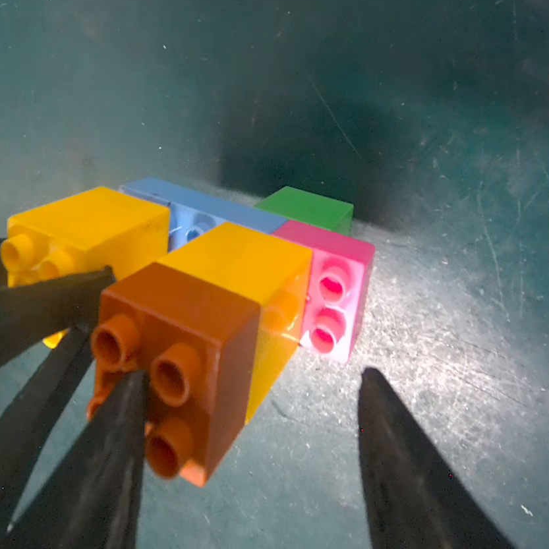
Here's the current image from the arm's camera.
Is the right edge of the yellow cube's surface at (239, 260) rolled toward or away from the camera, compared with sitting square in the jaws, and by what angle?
Away from the camera by 7 degrees.
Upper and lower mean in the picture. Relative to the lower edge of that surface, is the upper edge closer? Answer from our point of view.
Nope.
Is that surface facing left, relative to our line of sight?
Nope.
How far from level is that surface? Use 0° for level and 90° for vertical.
86 degrees.
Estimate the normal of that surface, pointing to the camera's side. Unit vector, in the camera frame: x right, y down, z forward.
x=0.16, y=-0.86, z=-0.49
